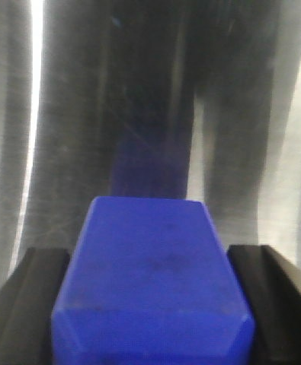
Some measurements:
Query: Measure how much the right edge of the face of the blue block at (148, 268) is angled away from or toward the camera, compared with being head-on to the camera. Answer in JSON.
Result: {"direction": "away", "degrees": 3}
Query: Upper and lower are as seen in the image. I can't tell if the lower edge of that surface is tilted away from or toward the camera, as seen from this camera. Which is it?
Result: Toward.
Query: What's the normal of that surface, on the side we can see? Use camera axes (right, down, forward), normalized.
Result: x=0.03, y=-0.92, z=-0.40
